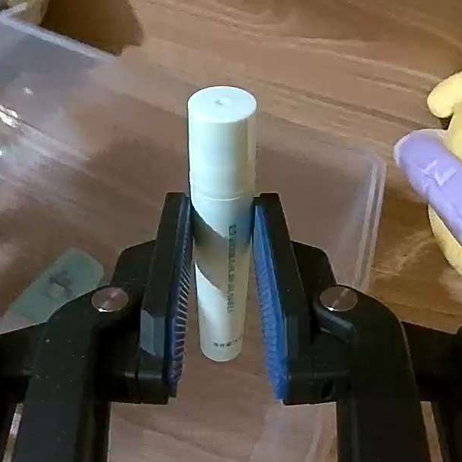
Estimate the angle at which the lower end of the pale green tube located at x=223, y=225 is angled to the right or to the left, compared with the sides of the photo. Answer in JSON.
{"direction": "none", "degrees": 0}
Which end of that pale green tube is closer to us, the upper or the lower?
Upper.
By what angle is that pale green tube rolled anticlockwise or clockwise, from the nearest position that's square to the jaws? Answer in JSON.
{"direction": "anticlockwise", "degrees": 1}
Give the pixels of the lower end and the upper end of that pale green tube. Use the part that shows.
x=224, y=362 and x=222, y=86
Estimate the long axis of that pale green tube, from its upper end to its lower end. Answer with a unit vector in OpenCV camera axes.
(0.00, 0.76, 0.65)
